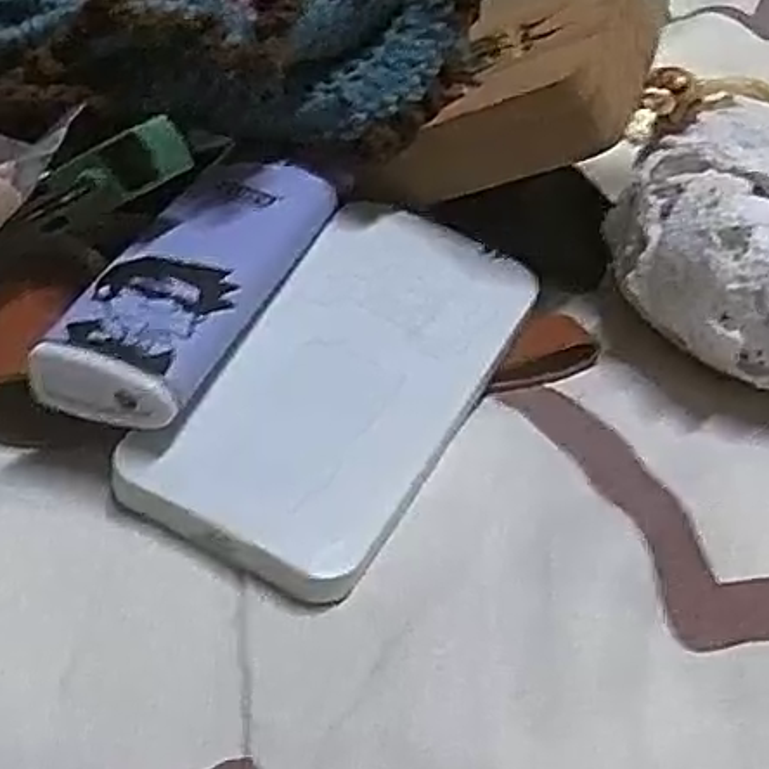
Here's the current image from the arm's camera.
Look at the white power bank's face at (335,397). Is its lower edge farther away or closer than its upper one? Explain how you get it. Normal (right, down, forward): x=0.24, y=-0.65, z=-0.72
Result: closer
